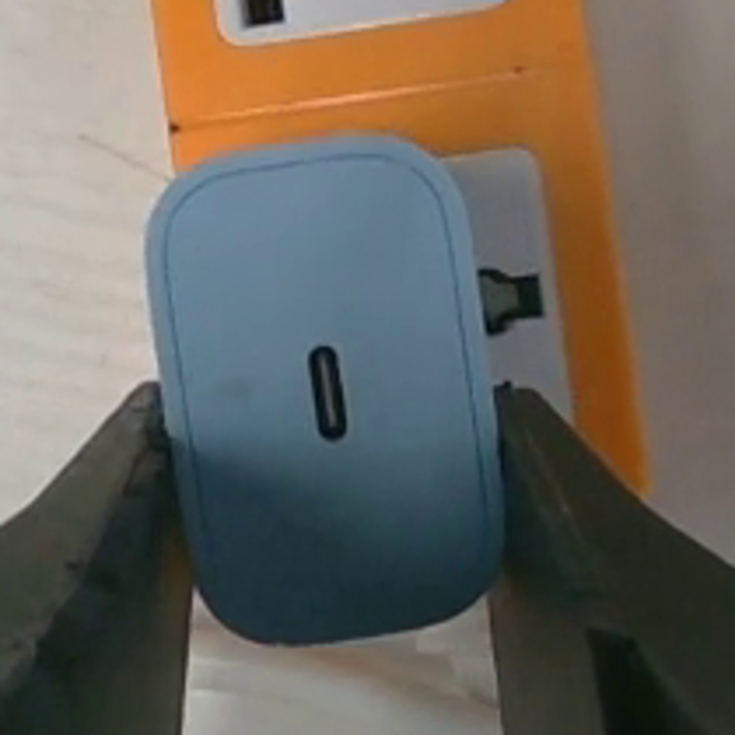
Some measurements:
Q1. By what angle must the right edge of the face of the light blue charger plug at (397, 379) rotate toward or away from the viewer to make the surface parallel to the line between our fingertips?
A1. Turn it 2° toward the viewer

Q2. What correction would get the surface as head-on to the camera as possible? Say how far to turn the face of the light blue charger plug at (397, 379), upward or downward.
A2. Turn it 7° upward

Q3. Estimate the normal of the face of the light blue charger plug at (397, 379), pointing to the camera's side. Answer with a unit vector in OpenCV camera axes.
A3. x=0.03, y=0.12, z=-0.99

